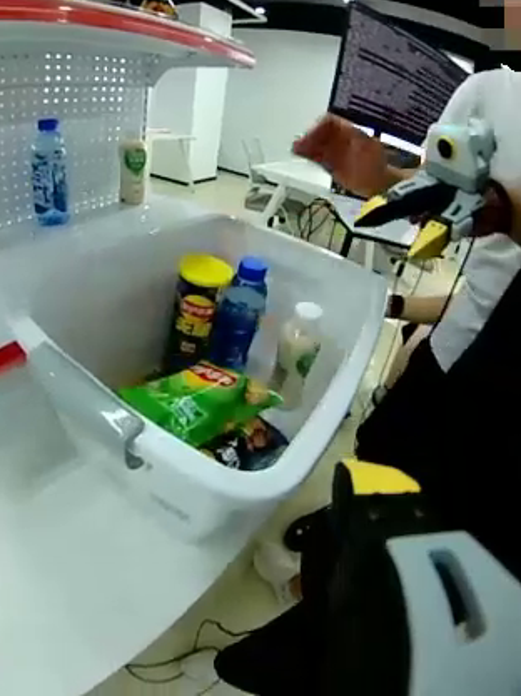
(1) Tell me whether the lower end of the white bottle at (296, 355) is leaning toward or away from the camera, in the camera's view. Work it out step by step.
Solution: Ends: lower (281, 408); upper (310, 302)
Axis, upper to lower (right, down, forward): (-0.16, 0.80, 0.58)
Result: away
